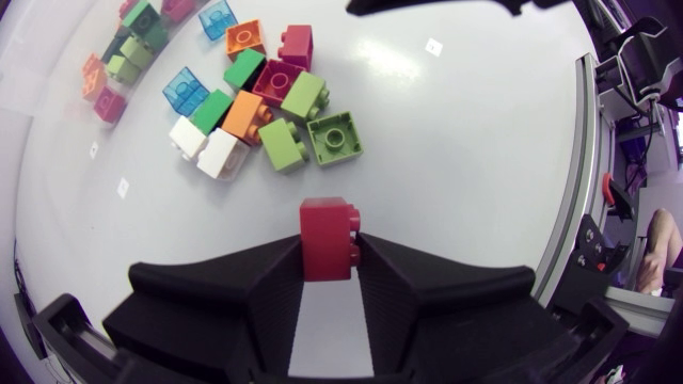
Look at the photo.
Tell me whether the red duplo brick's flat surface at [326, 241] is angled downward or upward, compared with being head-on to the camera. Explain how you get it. Normal (right, down, forward): [0.06, 0.11, -0.99]
Result: Downward.
